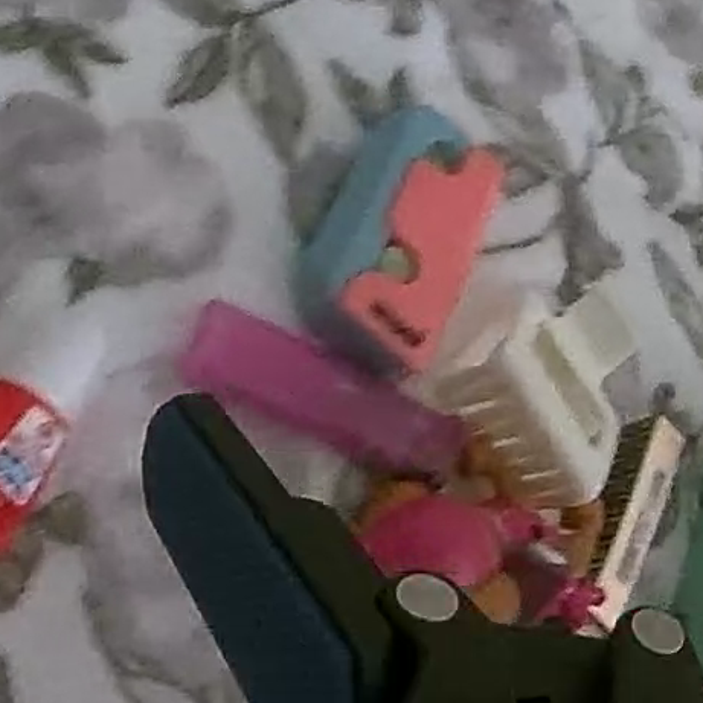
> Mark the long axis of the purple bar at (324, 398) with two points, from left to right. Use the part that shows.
(190, 333) and (456, 463)
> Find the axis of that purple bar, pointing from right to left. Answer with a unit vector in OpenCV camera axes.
(-0.82, -0.40, -0.42)
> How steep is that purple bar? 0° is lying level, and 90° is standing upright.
2°
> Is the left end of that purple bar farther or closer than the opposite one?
closer
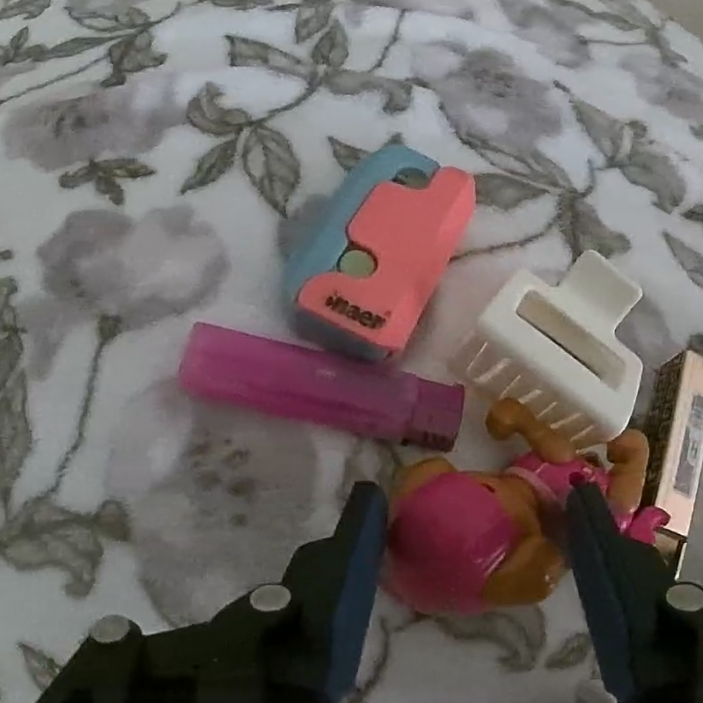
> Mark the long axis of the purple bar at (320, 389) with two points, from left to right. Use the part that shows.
(183, 352) and (459, 423)
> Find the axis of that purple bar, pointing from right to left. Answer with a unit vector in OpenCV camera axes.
(-0.97, -0.25, -0.01)
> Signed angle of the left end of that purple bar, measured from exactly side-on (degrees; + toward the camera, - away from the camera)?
-2
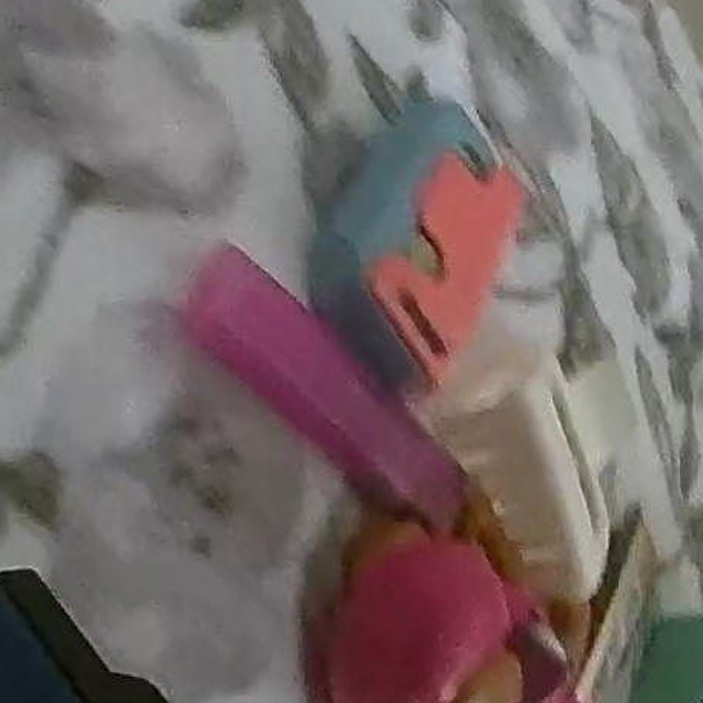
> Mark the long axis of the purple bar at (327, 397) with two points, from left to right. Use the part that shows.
(192, 280) and (452, 522)
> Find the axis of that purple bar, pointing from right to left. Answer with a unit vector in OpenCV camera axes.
(-0.67, -0.57, -0.48)
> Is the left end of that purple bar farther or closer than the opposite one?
closer
